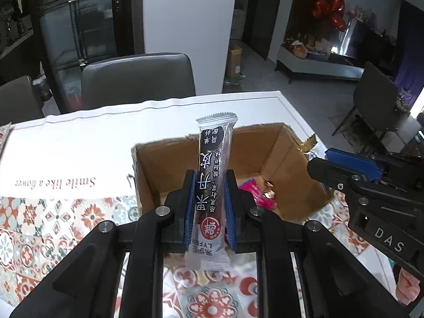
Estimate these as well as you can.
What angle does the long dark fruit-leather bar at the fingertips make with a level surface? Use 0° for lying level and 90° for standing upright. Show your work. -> Ends: lower (204,270); upper (215,111)
Axis, upper to lower (right, down, forward): (-0.07, 0.97, -0.24)
Up: (0.10, -0.59, -0.80)
Result: 23 deg
